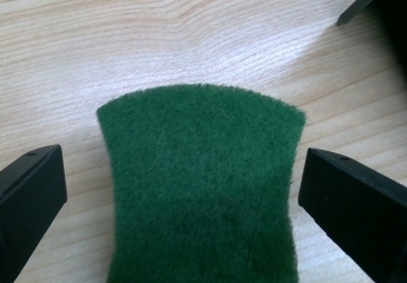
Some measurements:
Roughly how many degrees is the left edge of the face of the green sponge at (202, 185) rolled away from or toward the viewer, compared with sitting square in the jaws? away by 2 deg
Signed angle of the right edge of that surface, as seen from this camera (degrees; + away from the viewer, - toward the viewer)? 8
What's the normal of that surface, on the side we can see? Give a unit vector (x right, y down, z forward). [0.14, -0.16, -0.98]
